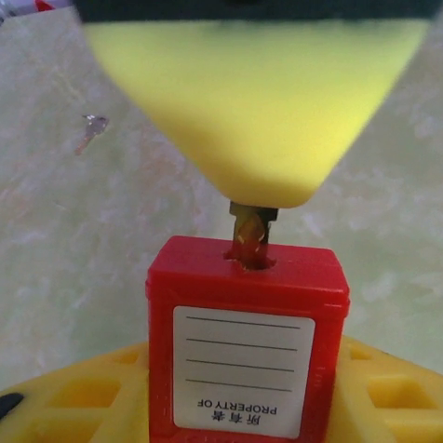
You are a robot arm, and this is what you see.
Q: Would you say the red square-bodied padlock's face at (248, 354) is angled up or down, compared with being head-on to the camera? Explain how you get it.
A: Normal (right, down, forward): (-0.10, 0.26, -0.96)
Result: Down
